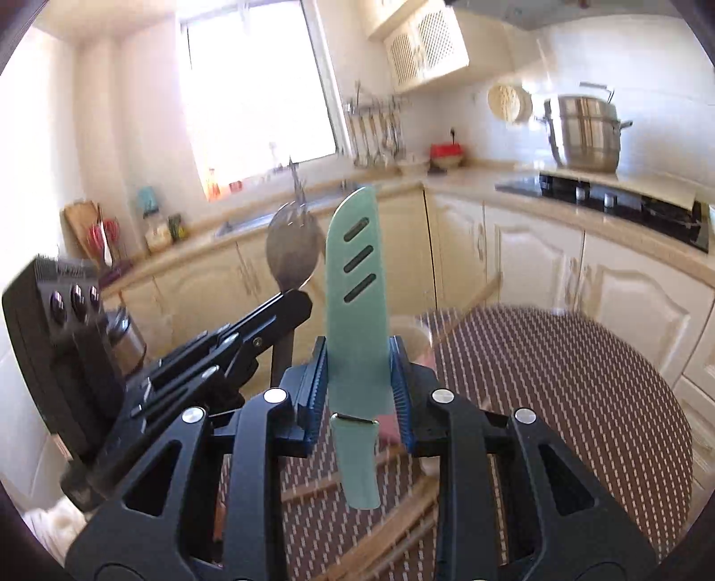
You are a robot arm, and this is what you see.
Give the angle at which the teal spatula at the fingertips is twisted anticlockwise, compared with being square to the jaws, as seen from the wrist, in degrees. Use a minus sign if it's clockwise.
1
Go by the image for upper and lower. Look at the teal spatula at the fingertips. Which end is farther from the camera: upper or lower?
the lower end
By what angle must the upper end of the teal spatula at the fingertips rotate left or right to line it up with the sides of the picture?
turn it right by 1°
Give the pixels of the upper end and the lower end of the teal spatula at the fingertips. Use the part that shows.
(355, 188) and (358, 508)
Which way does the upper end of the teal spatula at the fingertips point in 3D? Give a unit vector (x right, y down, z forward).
(-0.01, -0.99, -0.13)
